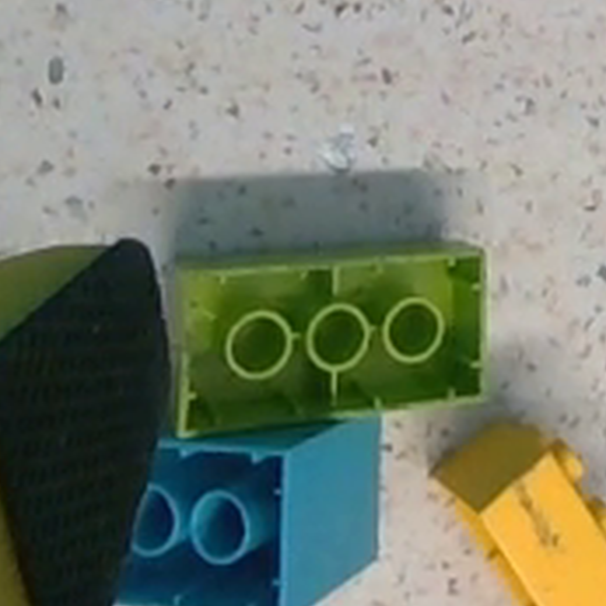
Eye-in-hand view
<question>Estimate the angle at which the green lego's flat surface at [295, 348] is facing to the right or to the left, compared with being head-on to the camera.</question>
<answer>17 degrees right</answer>
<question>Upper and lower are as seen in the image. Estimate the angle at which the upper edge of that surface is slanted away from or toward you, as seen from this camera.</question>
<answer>10 degrees toward</answer>
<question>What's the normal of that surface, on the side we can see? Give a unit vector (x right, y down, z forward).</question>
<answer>(0.29, 0.13, -0.95)</answer>
